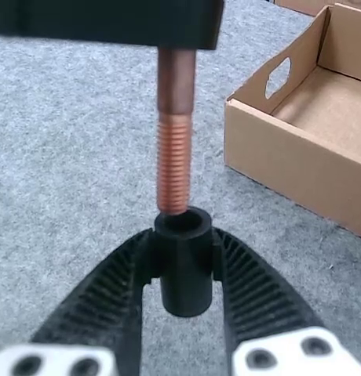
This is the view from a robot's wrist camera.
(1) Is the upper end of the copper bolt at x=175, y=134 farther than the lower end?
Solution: Nope.
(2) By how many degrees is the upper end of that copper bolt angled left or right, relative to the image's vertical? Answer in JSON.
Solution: {"direction": "right", "degrees": 1}
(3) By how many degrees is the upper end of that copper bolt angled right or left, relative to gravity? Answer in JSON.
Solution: {"direction": "right", "degrees": 9}
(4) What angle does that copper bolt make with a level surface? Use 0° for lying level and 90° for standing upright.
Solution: 67 degrees.
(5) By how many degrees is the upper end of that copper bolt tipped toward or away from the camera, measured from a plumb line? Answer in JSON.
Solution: {"direction": "away", "degrees": 22}
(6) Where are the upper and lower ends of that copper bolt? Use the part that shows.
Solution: x=176, y=49 and x=173, y=215
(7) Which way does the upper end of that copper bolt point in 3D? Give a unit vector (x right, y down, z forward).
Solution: x=0.03, y=-0.87, z=-0.49
